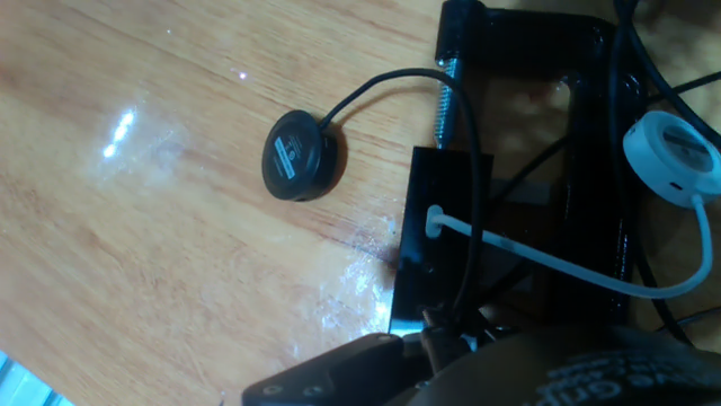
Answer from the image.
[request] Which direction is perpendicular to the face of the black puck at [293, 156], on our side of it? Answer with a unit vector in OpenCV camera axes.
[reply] [-0.57, -0.11, -0.82]
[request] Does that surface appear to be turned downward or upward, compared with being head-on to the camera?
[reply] up
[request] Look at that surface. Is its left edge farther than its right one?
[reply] yep
